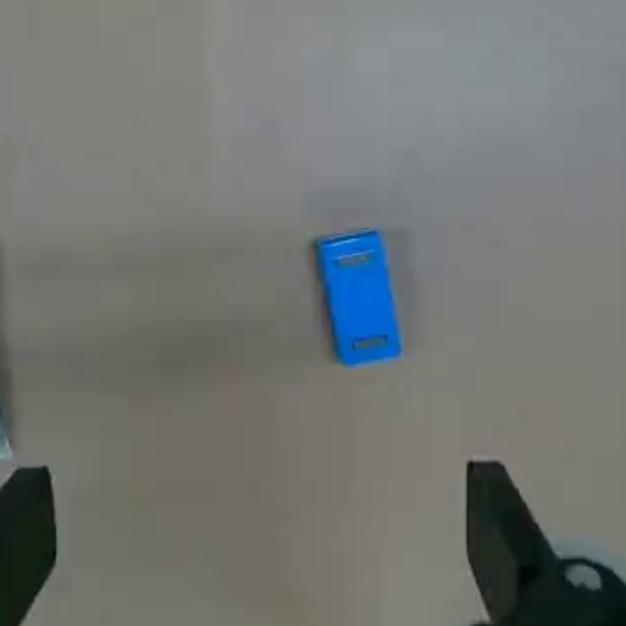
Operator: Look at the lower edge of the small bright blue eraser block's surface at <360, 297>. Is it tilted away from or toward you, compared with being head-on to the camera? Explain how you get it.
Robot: Normal (right, down, forward): (0.06, 0.24, -0.97)
Result: away
